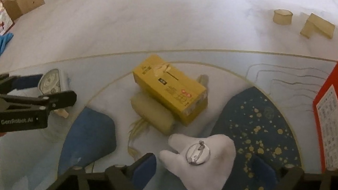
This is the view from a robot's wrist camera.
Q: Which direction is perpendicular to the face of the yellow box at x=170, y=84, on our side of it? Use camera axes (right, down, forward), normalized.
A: (-0.18, -0.55, -0.81)
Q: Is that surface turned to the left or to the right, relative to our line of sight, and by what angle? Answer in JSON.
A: {"direction": "left", "degrees": 12}
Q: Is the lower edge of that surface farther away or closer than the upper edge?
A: Closer
